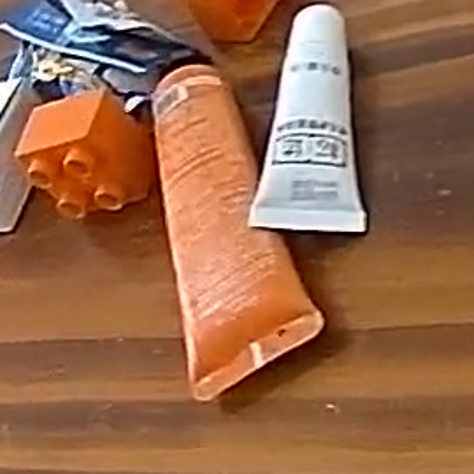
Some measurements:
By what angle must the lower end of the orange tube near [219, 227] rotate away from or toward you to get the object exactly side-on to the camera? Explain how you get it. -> Ends: lower [262, 385]; upper [183, 67]
Axis, upper to lower (right, down, forward): (0.21, 0.76, -0.61)
Result: Turn it 39° away from me.
